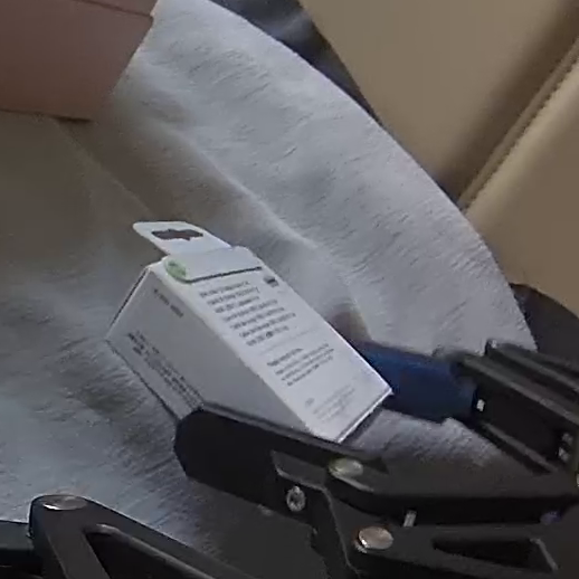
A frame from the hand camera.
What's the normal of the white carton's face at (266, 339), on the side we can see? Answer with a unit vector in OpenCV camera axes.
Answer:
(0.55, -0.74, -0.39)
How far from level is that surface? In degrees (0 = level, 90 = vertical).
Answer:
7 degrees
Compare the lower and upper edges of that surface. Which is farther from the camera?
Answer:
The upper edge
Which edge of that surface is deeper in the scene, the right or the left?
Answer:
The right edge
